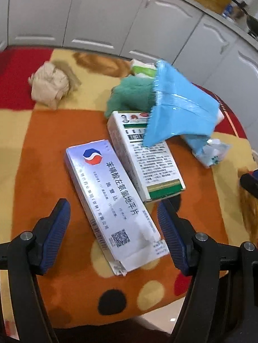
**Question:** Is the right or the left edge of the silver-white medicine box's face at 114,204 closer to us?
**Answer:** left

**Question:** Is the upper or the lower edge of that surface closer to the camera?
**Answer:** lower

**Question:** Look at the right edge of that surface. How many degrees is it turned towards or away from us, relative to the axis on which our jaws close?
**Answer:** 13° away

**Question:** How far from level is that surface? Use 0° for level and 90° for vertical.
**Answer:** 3°

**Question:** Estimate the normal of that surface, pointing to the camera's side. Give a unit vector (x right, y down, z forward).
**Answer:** [0.32, -0.43, -0.84]

